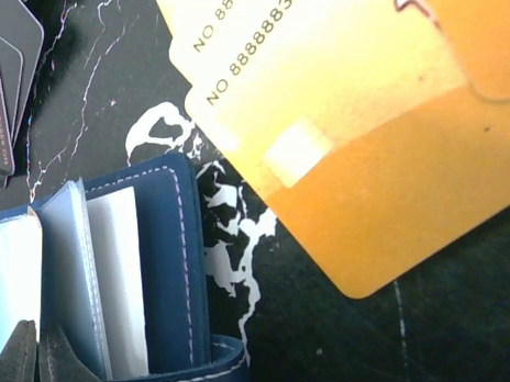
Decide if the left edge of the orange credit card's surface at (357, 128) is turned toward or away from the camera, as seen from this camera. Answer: away from the camera
